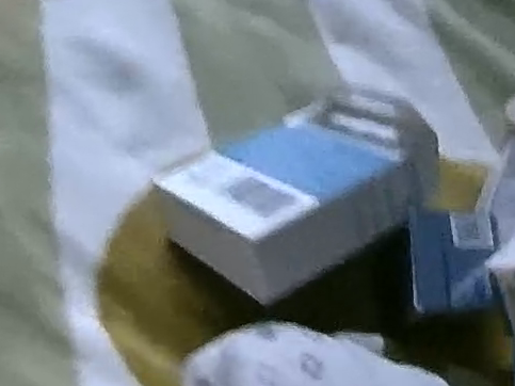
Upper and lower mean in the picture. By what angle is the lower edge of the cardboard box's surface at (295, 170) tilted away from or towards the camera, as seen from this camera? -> towards the camera by 59 deg
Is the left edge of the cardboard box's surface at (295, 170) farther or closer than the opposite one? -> farther
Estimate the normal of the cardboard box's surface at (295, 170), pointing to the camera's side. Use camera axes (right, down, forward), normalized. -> (-0.11, -0.83, -0.54)
